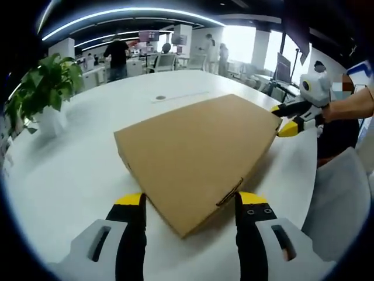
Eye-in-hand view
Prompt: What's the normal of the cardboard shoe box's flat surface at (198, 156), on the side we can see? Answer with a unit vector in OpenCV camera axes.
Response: x=0.07, y=-0.74, z=-0.67

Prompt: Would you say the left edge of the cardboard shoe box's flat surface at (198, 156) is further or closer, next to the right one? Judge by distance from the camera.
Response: closer

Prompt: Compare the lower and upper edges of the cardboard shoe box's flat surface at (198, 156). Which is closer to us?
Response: lower

